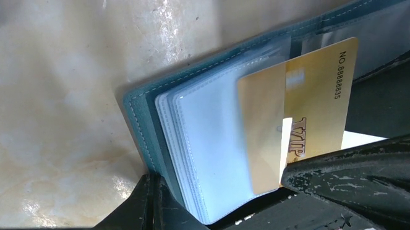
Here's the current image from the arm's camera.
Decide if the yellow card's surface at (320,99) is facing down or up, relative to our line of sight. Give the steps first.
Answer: Normal (right, down, forward): [0.25, 0.47, -0.85]
Result: Down
